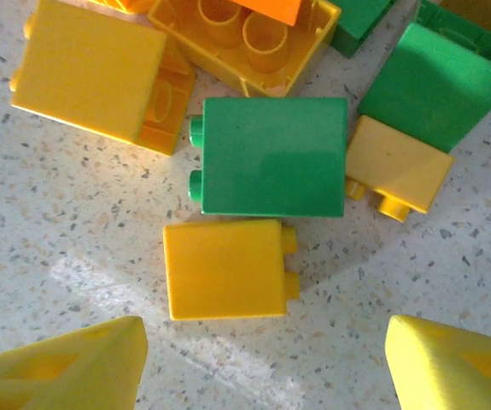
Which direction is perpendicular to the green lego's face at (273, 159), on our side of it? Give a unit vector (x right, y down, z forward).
[-0.10, 0.02, -0.99]

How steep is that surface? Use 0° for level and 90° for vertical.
1°.

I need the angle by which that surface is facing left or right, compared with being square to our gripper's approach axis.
3° left.

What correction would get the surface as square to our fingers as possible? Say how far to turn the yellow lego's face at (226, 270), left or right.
Turn it 3° right.

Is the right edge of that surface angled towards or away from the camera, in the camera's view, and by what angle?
9° towards.

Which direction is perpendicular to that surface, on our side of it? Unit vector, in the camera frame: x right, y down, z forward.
[-0.11, 0.04, -0.99]

